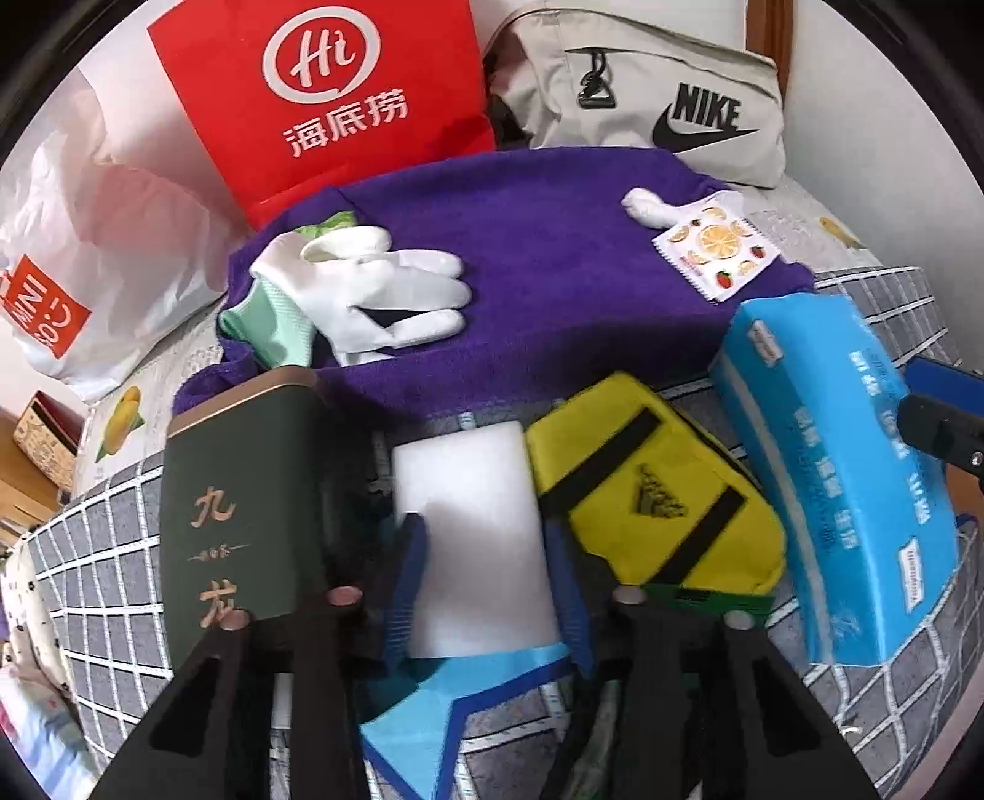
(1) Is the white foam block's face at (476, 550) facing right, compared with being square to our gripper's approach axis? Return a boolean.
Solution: false
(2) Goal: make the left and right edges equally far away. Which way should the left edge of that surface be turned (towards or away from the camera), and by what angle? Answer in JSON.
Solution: {"turn": "towards", "degrees": 9}
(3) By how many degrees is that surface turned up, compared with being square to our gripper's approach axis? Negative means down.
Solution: 41
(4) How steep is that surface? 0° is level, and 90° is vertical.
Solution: 1°
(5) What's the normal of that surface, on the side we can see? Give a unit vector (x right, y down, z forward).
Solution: x=-0.12, y=-0.49, z=-0.86
